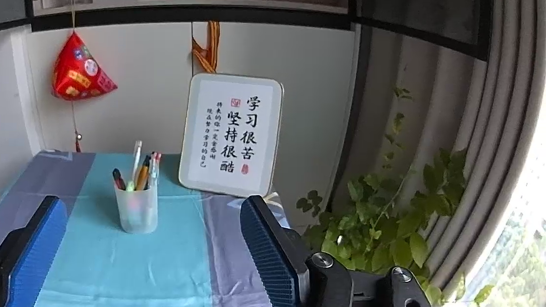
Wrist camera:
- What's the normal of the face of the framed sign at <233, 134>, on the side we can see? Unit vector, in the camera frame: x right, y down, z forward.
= [0.01, 0.05, -1.00]
